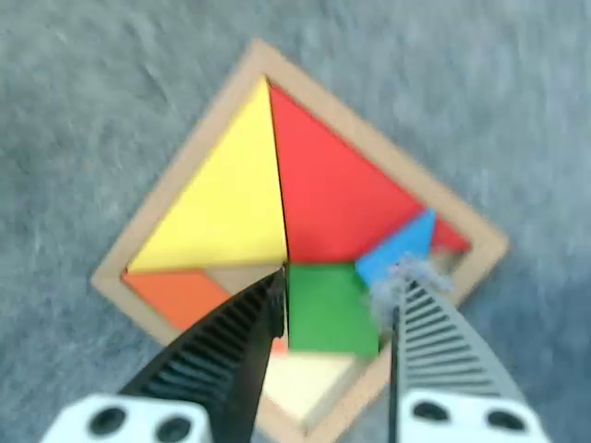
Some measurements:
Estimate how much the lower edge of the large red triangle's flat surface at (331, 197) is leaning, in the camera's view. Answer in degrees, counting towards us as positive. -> -3
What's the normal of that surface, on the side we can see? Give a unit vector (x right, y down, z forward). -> x=-0.12, y=0.10, z=-0.99
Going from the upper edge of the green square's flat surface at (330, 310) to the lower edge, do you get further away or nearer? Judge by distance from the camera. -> Further away.
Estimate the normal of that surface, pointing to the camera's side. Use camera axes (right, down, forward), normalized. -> x=-0.13, y=0.11, z=-0.99
